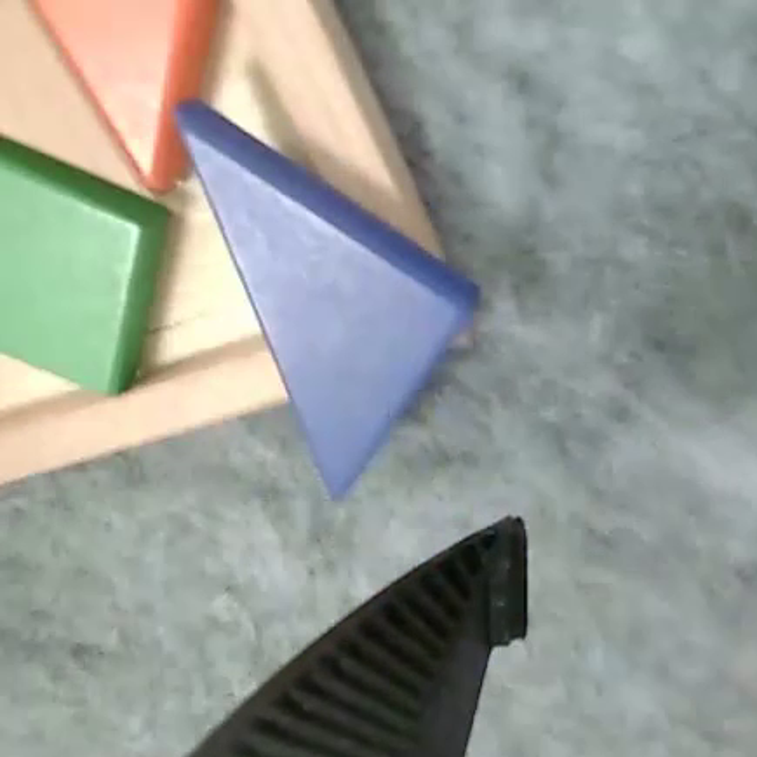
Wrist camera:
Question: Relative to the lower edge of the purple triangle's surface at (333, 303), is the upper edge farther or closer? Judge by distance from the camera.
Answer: closer

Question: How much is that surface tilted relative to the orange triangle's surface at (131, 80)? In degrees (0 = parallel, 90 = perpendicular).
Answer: 10 degrees

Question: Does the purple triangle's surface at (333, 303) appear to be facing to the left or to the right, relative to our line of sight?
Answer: left

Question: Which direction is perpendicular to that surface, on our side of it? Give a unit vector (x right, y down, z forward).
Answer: (-0.41, 0.45, -0.80)

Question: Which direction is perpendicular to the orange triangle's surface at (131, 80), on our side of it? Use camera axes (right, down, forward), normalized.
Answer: (-0.24, 0.48, -0.84)

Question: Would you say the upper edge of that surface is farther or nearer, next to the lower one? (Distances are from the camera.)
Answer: nearer

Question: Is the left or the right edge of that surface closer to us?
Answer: right

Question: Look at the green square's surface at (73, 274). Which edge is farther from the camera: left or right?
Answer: left

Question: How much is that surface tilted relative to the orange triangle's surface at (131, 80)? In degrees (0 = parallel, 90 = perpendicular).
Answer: 2 degrees

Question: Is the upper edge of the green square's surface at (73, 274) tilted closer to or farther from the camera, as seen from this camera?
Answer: closer

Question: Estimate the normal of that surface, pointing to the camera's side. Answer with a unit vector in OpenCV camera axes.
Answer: (-0.27, 0.47, -0.84)

